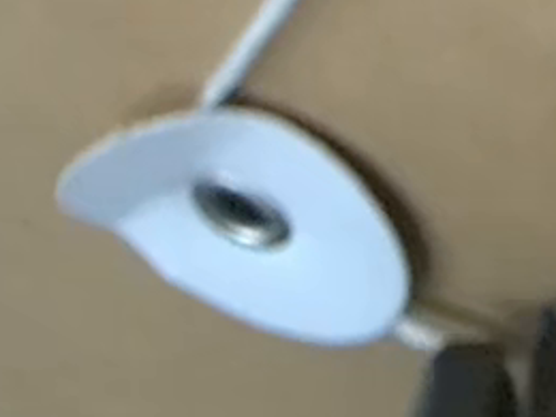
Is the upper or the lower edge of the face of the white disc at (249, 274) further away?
lower
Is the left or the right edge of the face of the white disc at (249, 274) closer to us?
right
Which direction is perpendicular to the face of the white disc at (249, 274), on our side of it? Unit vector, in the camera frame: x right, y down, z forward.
[-0.42, 0.77, -0.48]
